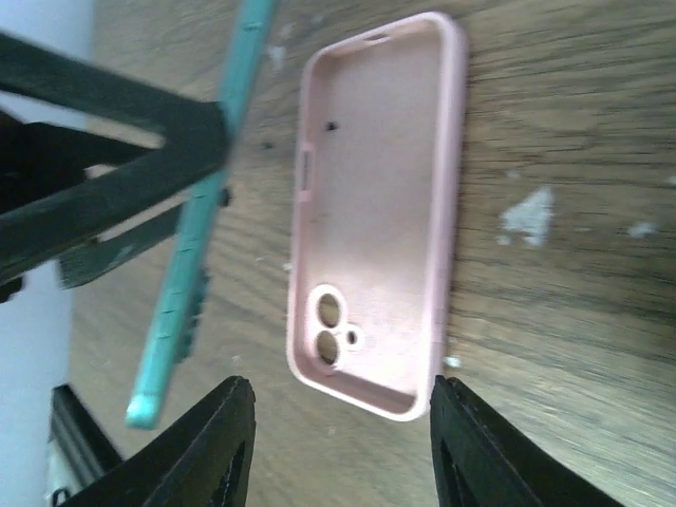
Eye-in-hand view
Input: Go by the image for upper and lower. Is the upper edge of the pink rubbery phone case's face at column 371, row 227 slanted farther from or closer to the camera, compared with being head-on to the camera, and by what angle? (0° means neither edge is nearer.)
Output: 5 degrees farther from the camera.
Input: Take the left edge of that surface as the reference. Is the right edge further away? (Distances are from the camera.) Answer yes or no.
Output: No.
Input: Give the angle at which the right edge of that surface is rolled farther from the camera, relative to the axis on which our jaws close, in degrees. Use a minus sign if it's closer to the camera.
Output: -43
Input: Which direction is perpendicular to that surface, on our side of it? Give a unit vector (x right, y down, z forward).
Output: (-0.68, -0.02, -0.73)
